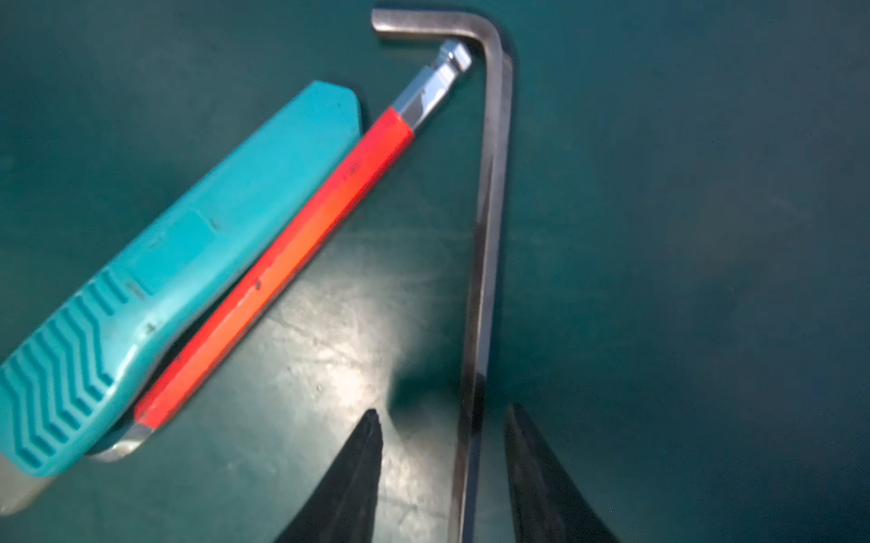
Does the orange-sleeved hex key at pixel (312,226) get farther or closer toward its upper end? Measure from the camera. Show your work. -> Ends: upper (465,46); lower (110,464)
Axis, lower to upper (right, down, forward): x=0.69, y=-0.72, z=-0.08
Result: Closer
